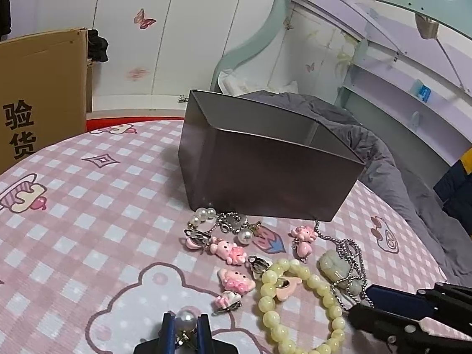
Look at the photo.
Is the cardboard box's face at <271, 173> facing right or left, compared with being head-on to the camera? right
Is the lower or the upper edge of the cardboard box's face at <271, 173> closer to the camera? the upper edge
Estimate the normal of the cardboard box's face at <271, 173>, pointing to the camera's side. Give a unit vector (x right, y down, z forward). [0.27, 0.57, -0.78]
